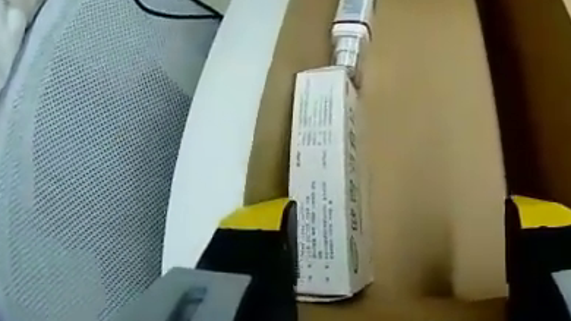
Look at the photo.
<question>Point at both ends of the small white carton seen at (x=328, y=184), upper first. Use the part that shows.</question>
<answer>(x=326, y=66) and (x=338, y=299)</answer>
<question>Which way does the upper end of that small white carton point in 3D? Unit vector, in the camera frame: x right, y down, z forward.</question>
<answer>[0.03, -0.96, 0.26]</answer>
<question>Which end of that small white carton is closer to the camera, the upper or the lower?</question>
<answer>The lower end.</answer>
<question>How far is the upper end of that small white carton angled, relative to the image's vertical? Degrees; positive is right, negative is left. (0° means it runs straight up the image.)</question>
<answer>-3</answer>
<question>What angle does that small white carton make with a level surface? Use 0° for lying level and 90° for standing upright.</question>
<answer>2°.</answer>
